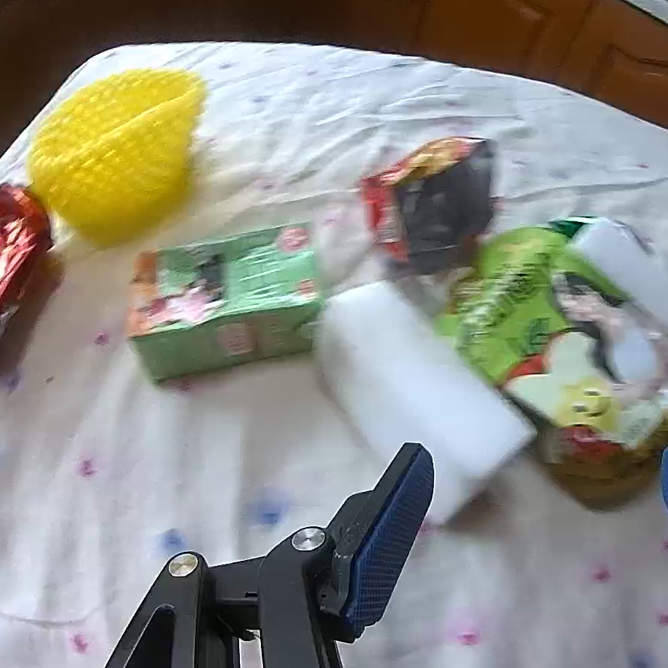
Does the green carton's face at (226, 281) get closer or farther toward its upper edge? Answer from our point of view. Farther
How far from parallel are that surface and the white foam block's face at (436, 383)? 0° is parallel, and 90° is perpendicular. 7°
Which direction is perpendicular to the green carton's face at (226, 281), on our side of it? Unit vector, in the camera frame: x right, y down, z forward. [-0.03, -0.57, -0.82]
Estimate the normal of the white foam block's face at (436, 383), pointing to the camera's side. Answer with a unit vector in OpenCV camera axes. [0.09, -0.60, -0.80]
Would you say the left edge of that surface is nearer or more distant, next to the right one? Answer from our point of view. Nearer
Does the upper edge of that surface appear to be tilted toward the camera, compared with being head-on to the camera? No
